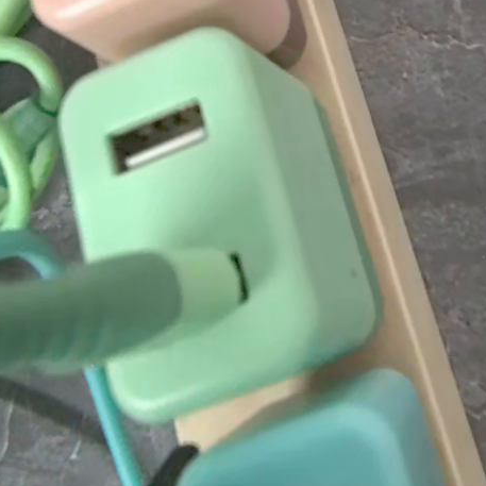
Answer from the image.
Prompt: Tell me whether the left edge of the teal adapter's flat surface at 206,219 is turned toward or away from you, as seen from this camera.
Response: Away

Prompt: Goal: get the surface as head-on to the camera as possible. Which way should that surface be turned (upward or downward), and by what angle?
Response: Turn it down by 5°

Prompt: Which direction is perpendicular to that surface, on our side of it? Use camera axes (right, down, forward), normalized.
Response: [-0.26, -0.05, -0.96]

